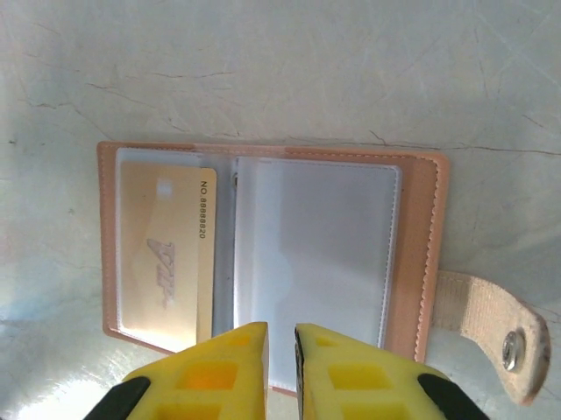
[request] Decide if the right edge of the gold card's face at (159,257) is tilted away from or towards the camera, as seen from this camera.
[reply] Towards the camera
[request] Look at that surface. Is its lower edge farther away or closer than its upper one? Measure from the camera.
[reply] Farther away
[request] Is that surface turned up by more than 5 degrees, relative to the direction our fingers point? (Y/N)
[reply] Y
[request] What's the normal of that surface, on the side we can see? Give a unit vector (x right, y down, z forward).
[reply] x=-0.42, y=0.11, z=-0.90
